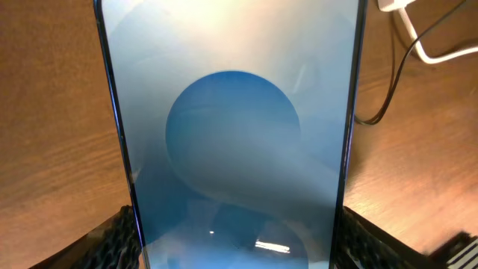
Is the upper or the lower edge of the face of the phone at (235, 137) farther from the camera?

the lower edge

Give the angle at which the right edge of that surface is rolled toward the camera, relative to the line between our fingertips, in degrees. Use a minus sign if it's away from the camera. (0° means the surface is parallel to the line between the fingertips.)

1

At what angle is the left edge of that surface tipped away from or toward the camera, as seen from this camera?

away from the camera by 2°

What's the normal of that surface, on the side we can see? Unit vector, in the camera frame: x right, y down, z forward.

(-0.01, 0.29, -0.96)

